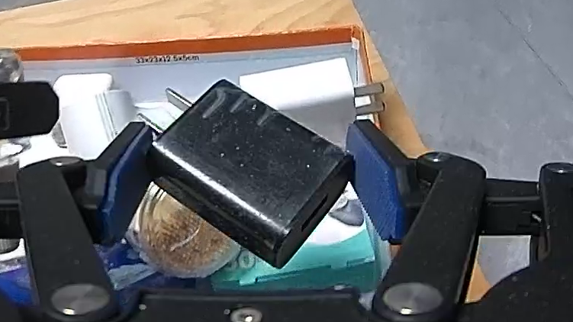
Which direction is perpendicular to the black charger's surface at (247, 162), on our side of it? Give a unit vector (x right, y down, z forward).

(0.07, -0.51, -0.85)

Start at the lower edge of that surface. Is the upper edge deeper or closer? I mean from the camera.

Deeper

